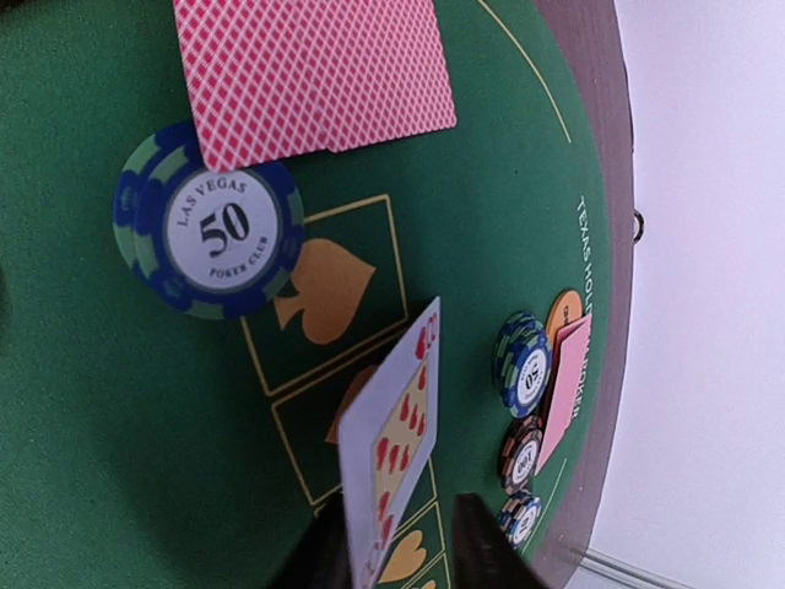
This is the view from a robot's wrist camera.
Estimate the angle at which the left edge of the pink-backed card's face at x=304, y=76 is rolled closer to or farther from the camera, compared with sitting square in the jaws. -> 51° closer
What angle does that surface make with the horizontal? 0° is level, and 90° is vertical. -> 7°
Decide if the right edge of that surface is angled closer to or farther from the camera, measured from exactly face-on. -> farther
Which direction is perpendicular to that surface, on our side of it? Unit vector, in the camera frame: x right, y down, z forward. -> [0.77, 0.08, -0.64]
